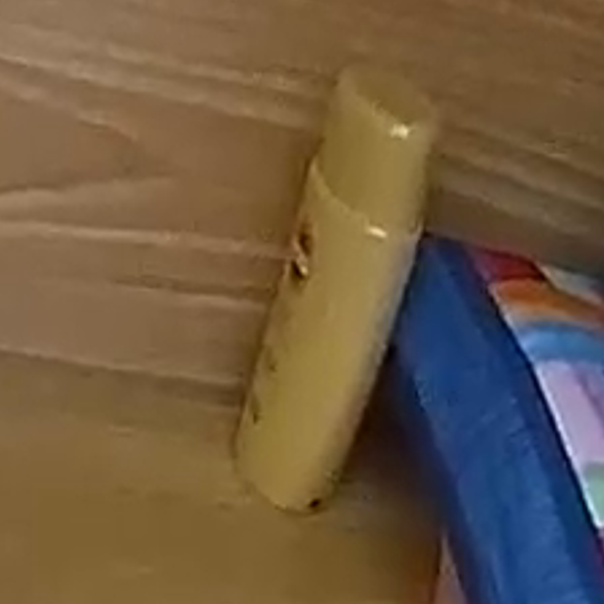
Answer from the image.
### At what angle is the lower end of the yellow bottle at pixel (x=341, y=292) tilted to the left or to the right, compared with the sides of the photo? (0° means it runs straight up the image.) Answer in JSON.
{"direction": "left", "degrees": 15}

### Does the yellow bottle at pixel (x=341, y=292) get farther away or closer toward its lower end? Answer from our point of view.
Farther away

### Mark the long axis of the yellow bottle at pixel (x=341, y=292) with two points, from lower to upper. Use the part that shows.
(x=279, y=505) and (x=391, y=75)

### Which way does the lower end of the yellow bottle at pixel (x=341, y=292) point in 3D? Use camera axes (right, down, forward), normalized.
[-0.25, 0.88, 0.40]

